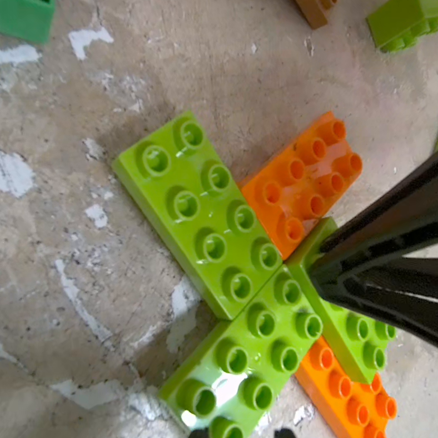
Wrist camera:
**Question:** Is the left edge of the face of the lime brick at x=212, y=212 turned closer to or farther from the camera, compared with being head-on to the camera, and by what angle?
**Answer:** 27 deg closer to the camera

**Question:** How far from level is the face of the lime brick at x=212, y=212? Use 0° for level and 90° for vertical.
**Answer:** 2 deg

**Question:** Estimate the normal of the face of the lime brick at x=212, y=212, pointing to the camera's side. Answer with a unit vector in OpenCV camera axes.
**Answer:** (0.46, -0.15, -0.88)

